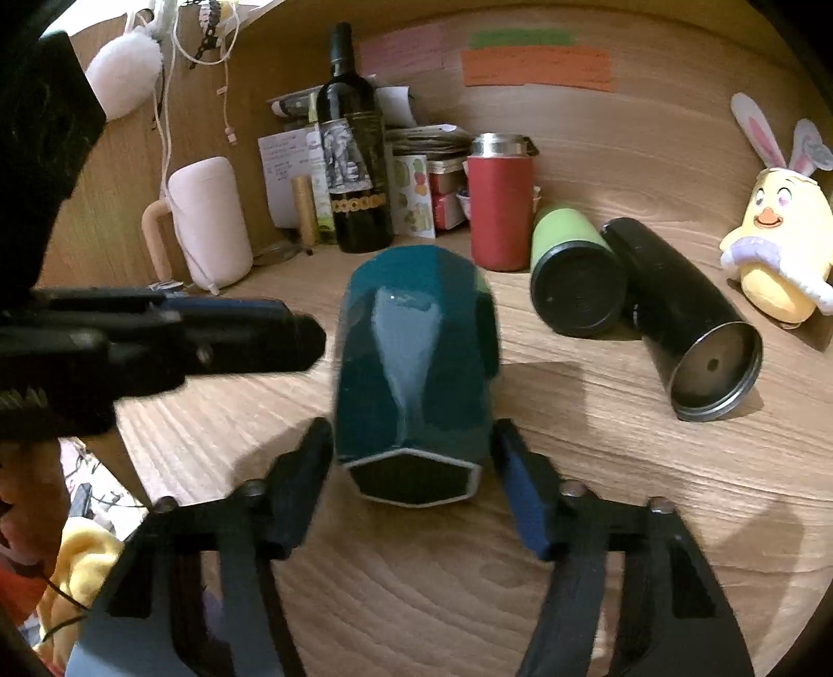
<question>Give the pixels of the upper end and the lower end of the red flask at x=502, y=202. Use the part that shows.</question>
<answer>x=502, y=133 and x=500, y=272</answer>
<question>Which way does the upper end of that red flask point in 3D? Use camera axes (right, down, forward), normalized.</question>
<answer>x=-0.06, y=-0.83, z=-0.56</answer>
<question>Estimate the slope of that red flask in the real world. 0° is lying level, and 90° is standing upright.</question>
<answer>89°</answer>
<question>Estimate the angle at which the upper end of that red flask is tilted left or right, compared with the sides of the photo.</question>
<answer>1° right</answer>
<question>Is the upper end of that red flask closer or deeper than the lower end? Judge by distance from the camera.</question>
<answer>closer</answer>
